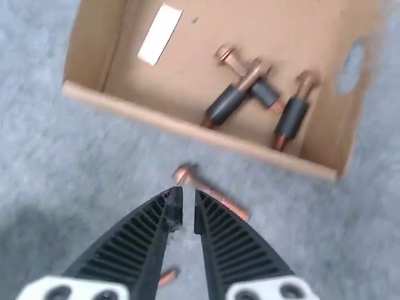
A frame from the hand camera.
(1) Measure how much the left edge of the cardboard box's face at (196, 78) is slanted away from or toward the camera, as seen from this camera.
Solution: toward by 3 degrees
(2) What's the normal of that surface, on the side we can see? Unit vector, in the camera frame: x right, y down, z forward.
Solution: x=0.06, y=-0.04, z=-1.00
